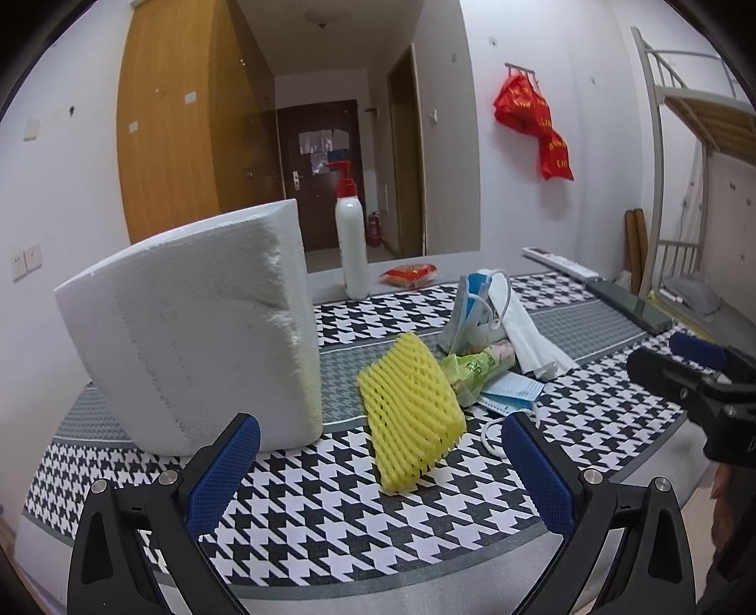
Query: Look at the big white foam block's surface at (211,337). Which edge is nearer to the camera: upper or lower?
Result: Upper
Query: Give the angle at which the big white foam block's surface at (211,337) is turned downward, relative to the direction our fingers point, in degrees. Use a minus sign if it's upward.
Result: 14
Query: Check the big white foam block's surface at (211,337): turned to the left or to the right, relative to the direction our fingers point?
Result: Right
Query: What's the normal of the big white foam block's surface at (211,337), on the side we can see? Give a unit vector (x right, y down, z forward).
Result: (0.21, 0.41, -0.89)
